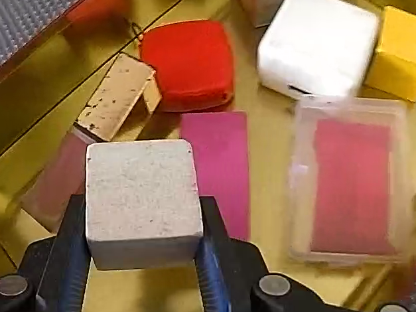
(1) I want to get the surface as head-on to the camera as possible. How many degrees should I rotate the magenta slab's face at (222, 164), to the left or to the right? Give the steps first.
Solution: Normal (right, down, forward): x=-0.09, y=-0.41, z=-0.91
Result: Turn it right by 3 degrees
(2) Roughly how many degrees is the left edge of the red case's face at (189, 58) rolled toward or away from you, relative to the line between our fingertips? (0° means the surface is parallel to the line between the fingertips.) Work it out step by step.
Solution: Normal (right, down, forward): x=-0.05, y=-0.36, z=-0.93
Line between the fingertips: x=0.99, y=-0.01, z=0.17
Result: Away by 12 degrees
